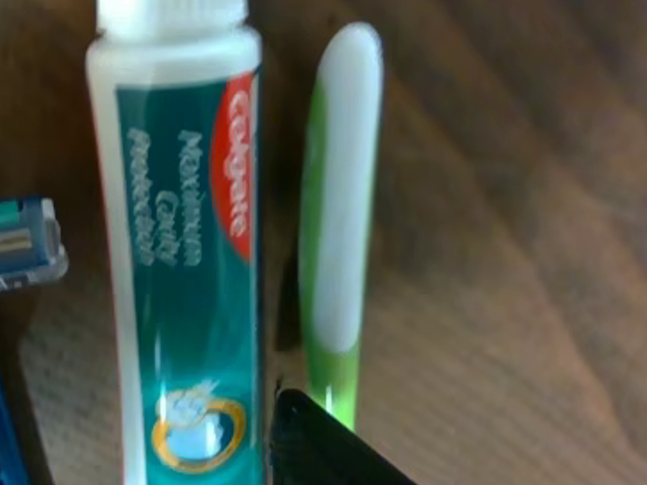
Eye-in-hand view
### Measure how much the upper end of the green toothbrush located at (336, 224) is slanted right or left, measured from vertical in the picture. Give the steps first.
Ends: upper (346, 24); lower (325, 424)
Result: Right by 3 deg.

